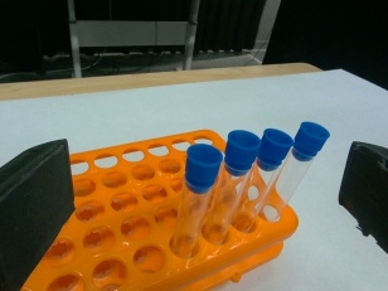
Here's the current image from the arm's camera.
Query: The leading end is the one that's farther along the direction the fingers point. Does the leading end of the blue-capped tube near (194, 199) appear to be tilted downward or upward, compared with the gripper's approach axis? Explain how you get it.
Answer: Ends: lower (181, 257); upper (207, 144)
Axis, upper to lower (right, down, forward): x=-0.14, y=0.77, z=0.62
Fingers: x=-0.05, y=-0.32, z=0.95
Result: downward
